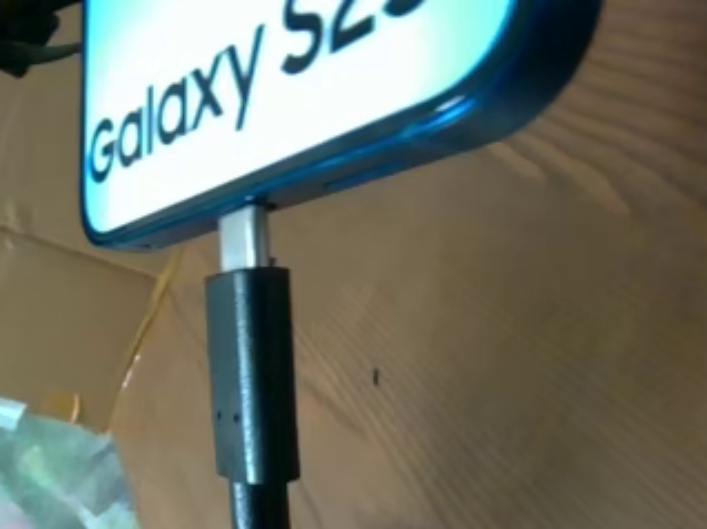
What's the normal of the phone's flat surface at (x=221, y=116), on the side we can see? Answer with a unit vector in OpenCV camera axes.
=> x=-0.70, y=-0.10, z=-0.71
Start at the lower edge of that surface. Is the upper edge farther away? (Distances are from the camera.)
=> Yes
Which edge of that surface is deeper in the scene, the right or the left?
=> Left
